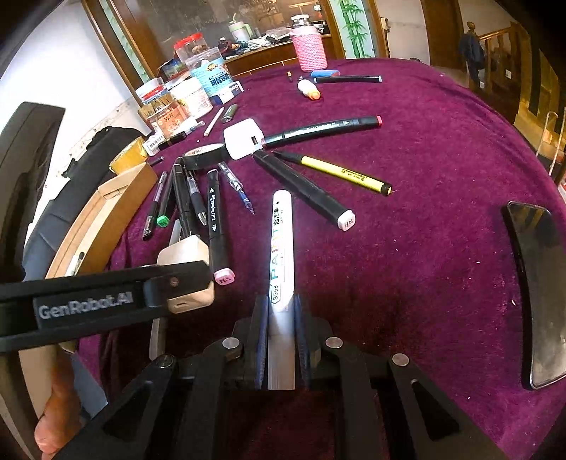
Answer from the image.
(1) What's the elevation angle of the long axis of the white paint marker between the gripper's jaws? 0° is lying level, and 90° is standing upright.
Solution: 0°.
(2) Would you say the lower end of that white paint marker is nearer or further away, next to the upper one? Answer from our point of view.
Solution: Nearer.
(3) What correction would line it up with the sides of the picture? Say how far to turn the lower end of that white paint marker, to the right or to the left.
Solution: 0°.
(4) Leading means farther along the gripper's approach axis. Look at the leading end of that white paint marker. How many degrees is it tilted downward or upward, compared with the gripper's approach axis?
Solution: 40° upward.
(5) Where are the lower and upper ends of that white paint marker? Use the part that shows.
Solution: (281,389) and (281,189)
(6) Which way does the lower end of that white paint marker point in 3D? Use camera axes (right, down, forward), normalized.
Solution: x=0.00, y=0.78, z=-0.63
